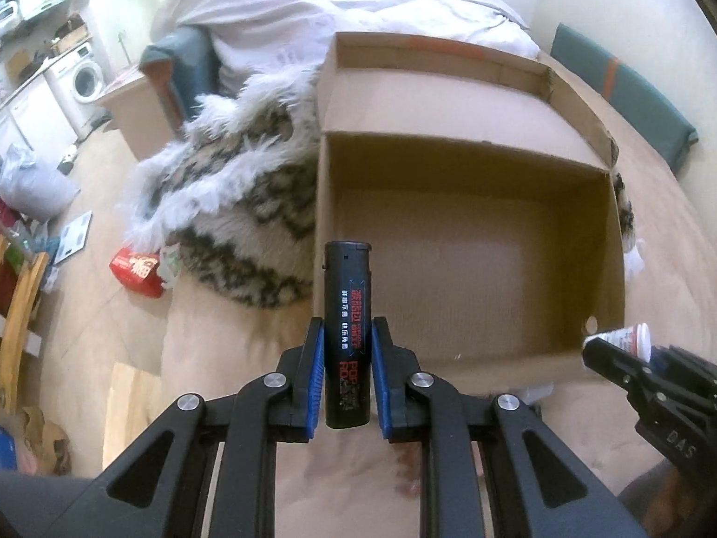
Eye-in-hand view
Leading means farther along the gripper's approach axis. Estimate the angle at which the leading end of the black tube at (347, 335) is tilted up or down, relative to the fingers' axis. 68 degrees up
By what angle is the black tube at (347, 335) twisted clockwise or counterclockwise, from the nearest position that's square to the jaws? 1 degree clockwise
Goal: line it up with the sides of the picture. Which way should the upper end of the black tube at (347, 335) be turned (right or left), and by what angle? turn it 1 degree left
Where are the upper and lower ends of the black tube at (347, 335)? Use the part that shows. (349, 242) and (345, 428)
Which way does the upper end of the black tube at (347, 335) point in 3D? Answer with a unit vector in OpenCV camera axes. x=0.01, y=-1.00, z=0.04
